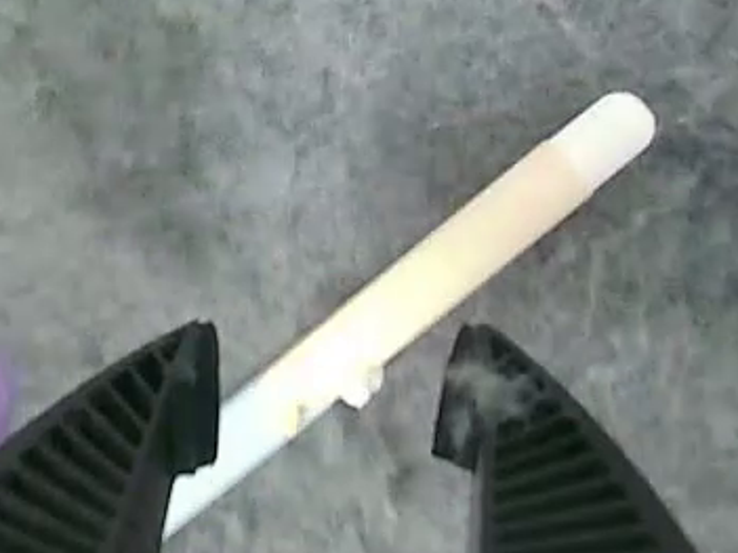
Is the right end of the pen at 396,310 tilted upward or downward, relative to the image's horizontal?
up

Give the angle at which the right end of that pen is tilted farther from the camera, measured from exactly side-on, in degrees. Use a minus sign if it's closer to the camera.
-8

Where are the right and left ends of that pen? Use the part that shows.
645,104 and 148,517

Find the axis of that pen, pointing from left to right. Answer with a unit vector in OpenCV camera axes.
[0.76, -0.64, -0.13]

